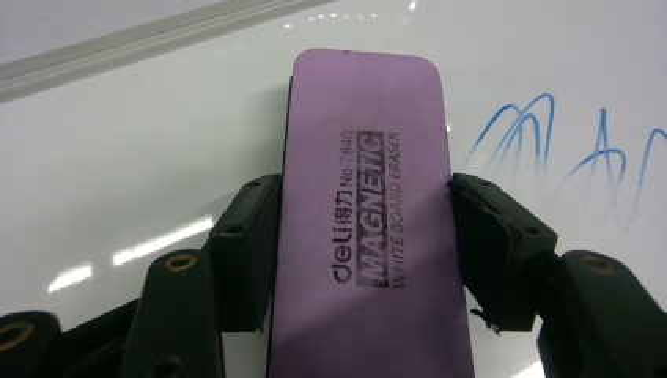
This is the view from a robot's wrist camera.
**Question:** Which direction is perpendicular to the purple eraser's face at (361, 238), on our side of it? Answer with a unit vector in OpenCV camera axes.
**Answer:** (0.06, -0.35, -0.93)

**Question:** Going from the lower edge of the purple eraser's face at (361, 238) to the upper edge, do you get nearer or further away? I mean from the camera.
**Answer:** Further away.

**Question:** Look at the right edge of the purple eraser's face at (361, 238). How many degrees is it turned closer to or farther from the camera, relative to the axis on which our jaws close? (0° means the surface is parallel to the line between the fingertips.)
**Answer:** 4° farther from the camera.

